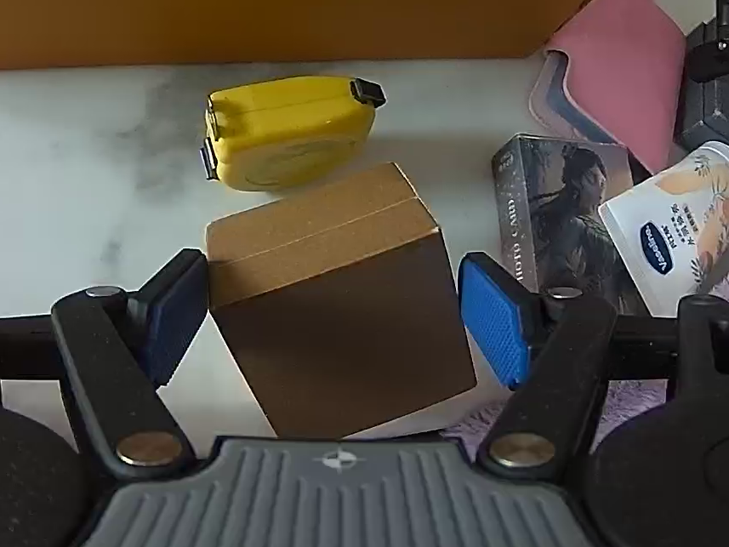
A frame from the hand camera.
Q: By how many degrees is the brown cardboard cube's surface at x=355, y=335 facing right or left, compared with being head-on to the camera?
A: 13 degrees right
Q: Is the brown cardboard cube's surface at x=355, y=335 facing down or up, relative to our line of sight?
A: Down
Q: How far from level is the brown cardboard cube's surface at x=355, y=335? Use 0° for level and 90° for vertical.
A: 44 degrees
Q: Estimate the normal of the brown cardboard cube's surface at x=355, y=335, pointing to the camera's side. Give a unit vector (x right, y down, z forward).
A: (0.19, 0.51, -0.84)
